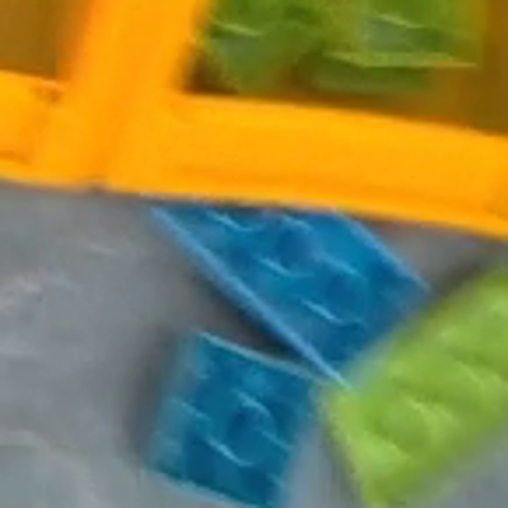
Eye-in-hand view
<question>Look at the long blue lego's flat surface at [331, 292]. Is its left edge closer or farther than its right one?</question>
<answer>Closer</answer>
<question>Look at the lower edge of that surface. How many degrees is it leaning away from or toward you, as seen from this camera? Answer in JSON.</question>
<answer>{"direction": "away", "degrees": 4}</answer>
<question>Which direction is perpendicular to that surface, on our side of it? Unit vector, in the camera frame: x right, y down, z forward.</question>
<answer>x=0.29, y=0.04, z=-0.96</answer>
